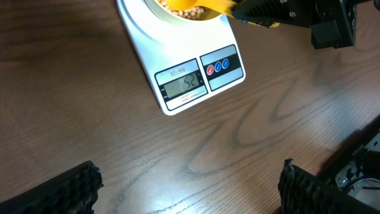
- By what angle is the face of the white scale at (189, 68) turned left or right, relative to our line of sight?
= 24 deg right.
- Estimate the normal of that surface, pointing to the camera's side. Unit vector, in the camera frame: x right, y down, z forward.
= [0.41, 0.05, -0.91]
